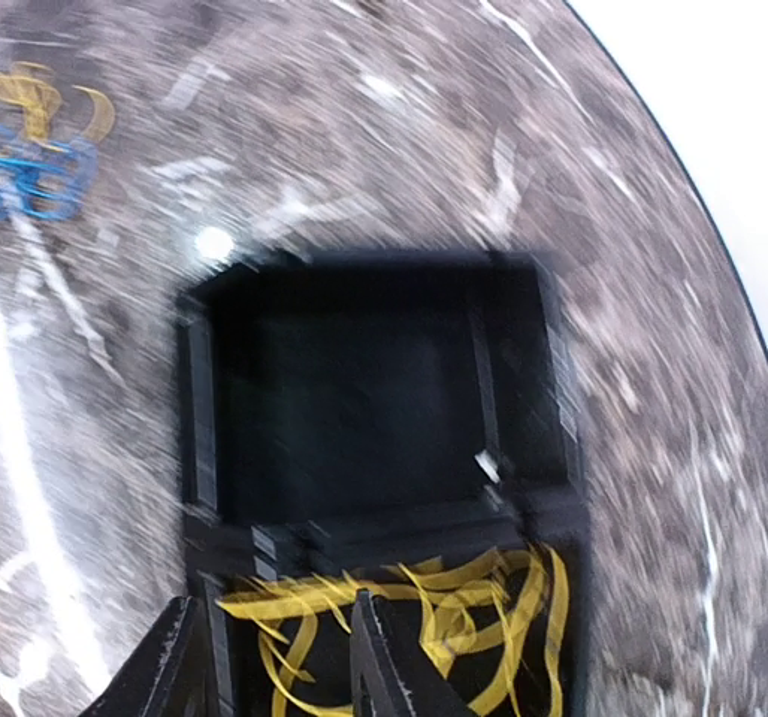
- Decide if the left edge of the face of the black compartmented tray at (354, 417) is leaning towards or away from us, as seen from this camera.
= Towards.
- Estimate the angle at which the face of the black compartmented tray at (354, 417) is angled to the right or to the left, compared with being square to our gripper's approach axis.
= 2 degrees right.
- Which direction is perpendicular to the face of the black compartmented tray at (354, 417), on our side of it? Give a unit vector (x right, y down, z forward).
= [0.22, -0.20, -0.95]
